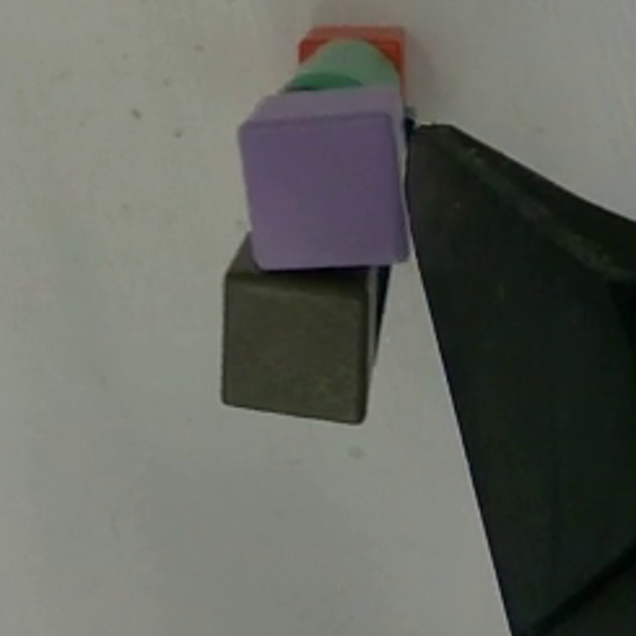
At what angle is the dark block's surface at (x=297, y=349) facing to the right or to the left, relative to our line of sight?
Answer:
left by 10 degrees
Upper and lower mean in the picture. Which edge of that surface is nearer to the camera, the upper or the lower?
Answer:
upper
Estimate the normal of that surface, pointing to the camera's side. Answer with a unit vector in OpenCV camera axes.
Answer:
[-0.13, 0.38, -0.92]
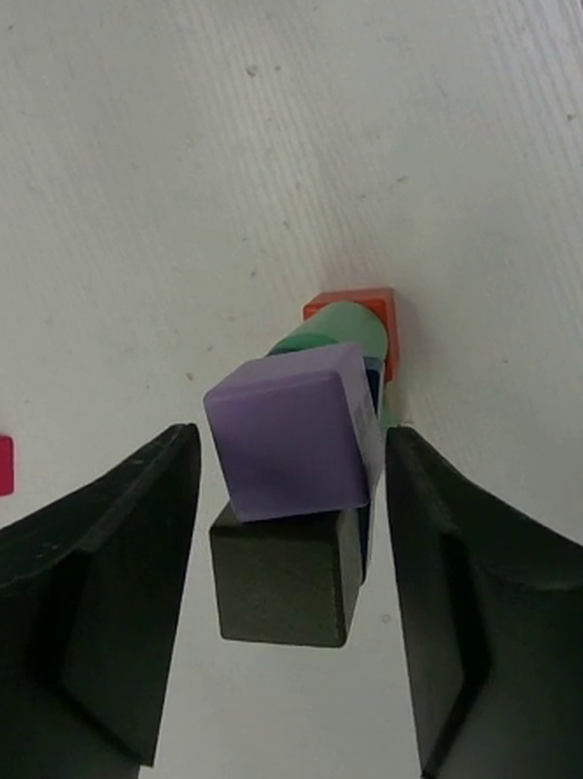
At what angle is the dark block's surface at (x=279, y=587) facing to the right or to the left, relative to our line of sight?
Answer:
left by 17 degrees
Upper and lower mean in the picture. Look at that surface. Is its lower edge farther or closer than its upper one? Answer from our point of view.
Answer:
farther
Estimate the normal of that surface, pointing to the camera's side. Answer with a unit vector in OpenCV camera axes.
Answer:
[-0.25, 0.26, -0.93]
